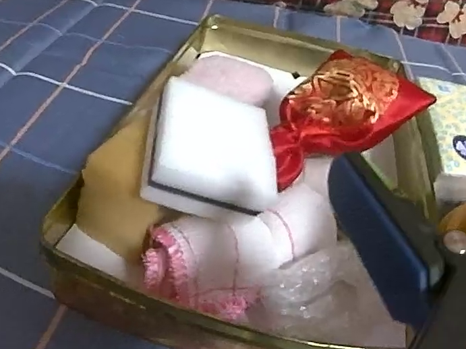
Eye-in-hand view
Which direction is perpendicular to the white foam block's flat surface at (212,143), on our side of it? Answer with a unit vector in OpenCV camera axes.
[0.49, -0.50, -0.71]
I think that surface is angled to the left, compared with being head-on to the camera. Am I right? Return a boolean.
false
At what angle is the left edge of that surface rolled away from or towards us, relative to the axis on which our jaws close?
21 degrees towards us
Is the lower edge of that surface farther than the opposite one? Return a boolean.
false
